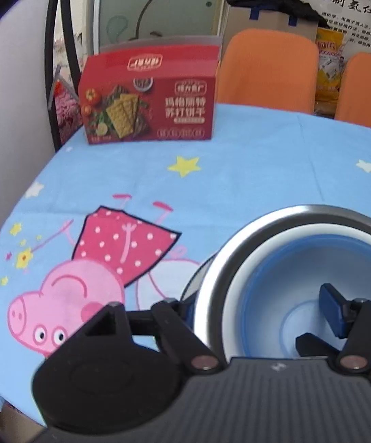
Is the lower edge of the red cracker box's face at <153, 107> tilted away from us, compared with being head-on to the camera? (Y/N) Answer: Y
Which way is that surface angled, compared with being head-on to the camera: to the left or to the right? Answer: left
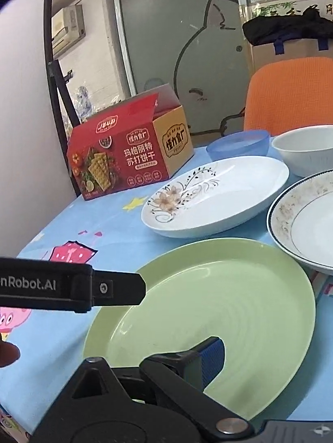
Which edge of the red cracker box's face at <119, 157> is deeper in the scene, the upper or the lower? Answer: lower
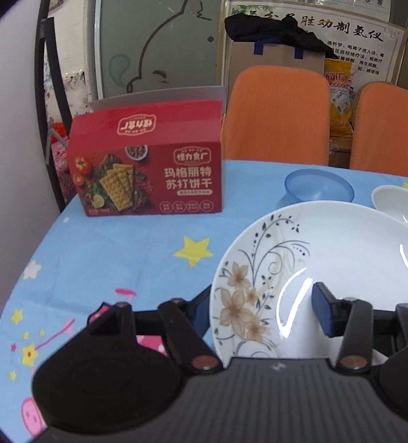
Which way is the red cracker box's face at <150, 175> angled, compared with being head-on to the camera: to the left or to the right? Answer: left
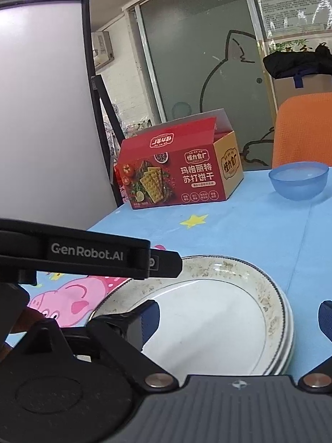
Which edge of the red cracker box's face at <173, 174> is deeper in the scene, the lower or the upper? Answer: lower
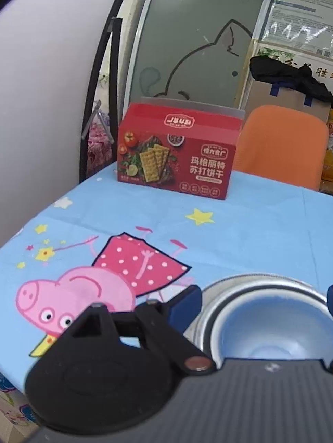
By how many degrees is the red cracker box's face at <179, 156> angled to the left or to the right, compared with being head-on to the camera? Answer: left by 16°
